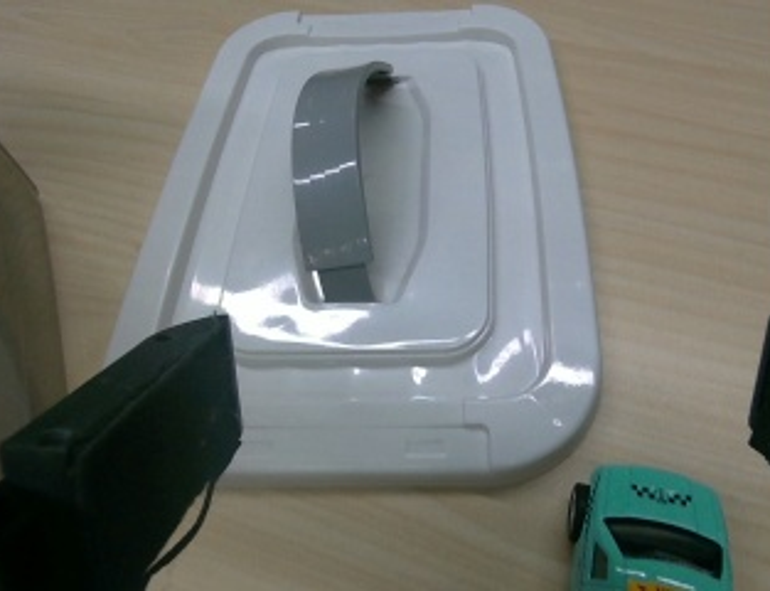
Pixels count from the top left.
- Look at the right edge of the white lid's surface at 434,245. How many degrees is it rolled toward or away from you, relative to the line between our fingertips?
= 3 degrees toward
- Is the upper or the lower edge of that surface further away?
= upper
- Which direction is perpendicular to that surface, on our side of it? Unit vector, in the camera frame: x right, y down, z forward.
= x=-0.14, y=-0.54, z=-0.83
